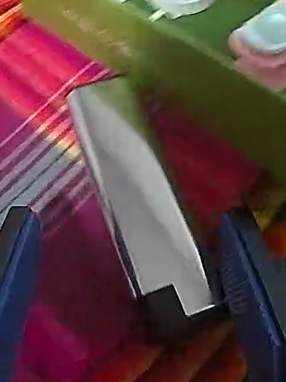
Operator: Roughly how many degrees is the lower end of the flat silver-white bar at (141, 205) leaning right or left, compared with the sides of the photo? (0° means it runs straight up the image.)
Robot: 22 degrees right
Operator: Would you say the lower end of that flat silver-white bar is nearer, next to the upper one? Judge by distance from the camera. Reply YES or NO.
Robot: YES
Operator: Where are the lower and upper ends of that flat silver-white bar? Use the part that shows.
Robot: (191, 328) and (93, 81)
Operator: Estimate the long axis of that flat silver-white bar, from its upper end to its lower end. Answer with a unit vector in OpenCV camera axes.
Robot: [0.35, 0.89, -0.29]
